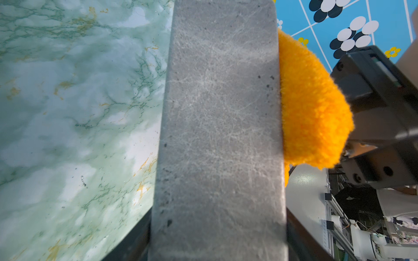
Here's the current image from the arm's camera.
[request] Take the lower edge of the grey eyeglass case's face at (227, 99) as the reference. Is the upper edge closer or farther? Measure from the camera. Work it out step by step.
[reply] Normal (right, down, forward): (-0.01, -0.15, -0.99)
Result: farther
